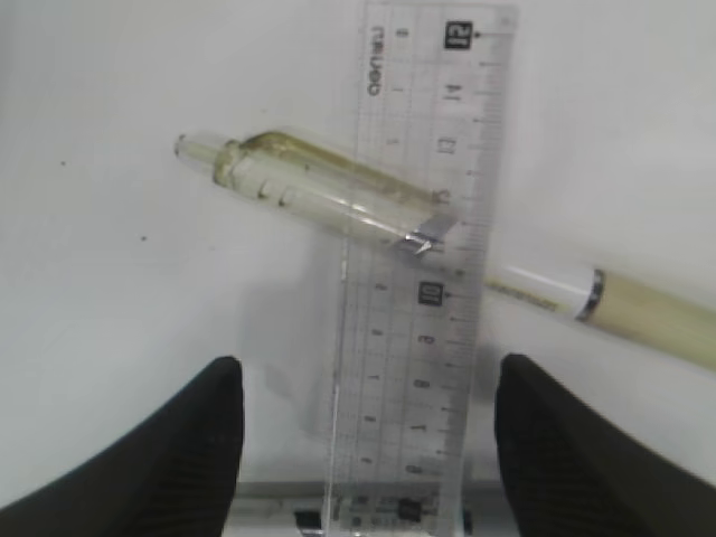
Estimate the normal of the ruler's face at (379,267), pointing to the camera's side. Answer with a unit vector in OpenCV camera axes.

(-0.21, 0.21, -0.96)

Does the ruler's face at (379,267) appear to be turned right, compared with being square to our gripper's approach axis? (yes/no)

No

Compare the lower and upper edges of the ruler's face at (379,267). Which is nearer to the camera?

The upper edge

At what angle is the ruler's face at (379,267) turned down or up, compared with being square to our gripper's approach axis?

Up by 11°

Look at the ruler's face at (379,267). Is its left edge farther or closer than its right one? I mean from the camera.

Farther

